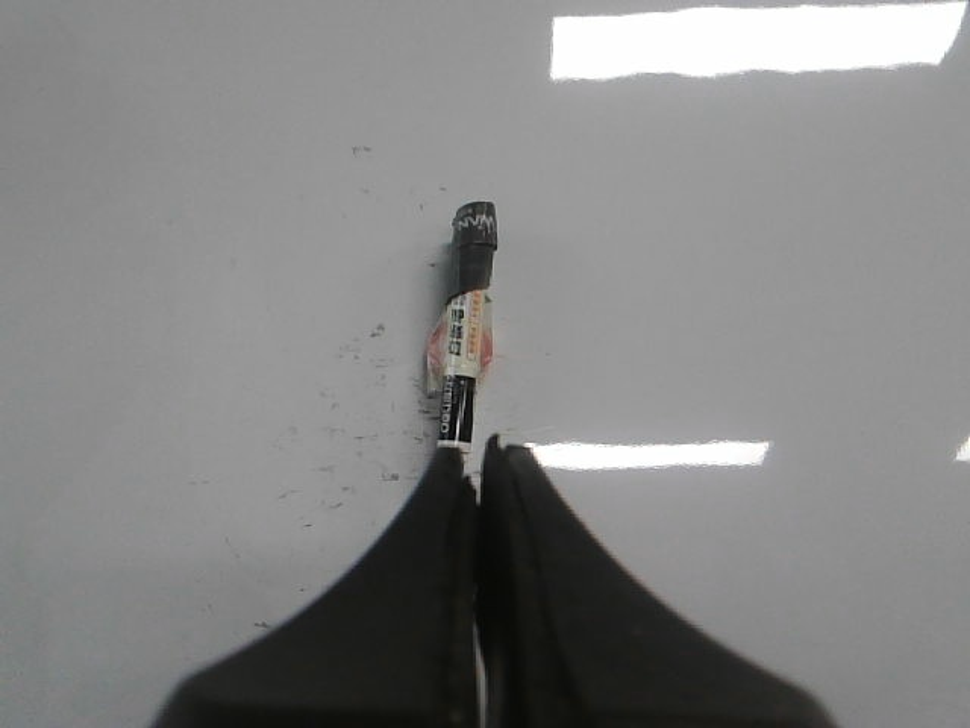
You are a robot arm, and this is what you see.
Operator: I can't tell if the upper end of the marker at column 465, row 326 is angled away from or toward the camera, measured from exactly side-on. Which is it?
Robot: away
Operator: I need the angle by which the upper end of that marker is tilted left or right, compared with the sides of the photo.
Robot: 6 deg right
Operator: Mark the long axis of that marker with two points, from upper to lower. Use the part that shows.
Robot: column 477, row 201 and column 452, row 451
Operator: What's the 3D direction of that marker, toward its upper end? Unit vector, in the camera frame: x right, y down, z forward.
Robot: x=0.09, y=-0.98, z=0.16
